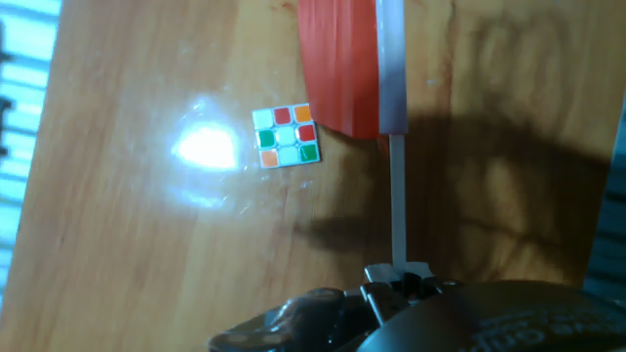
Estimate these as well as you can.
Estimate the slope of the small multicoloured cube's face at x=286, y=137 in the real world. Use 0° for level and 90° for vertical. 2 degrees.
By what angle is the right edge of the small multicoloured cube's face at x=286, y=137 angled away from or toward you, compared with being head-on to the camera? Away from me by 2 degrees.
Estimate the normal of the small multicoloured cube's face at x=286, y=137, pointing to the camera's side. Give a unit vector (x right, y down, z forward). (0.10, 0.07, -0.99)
